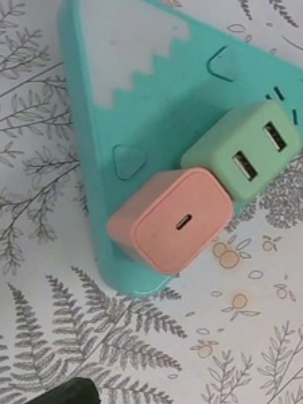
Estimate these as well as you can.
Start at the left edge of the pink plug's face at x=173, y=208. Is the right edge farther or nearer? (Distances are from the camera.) farther
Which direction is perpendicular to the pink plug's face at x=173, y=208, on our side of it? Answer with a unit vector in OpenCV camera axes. (0.26, 0.00, -0.96)
